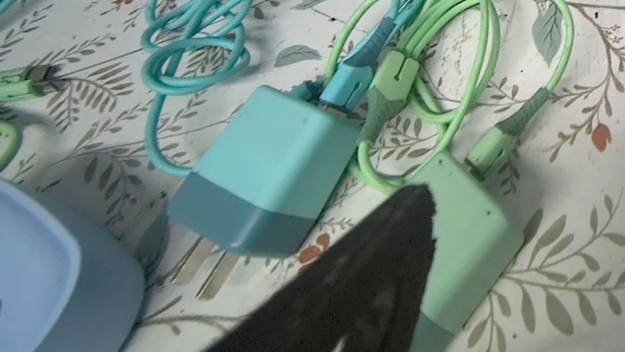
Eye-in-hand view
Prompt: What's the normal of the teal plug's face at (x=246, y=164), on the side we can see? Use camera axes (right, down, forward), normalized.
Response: (-0.61, -0.27, -0.74)

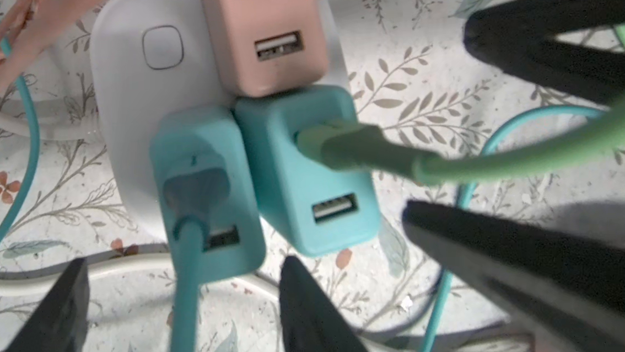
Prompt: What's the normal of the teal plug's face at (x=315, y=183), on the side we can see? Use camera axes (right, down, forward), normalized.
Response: (0.40, 0.23, -0.89)

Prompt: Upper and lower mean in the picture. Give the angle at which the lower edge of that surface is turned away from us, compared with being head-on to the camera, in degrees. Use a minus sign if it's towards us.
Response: 15

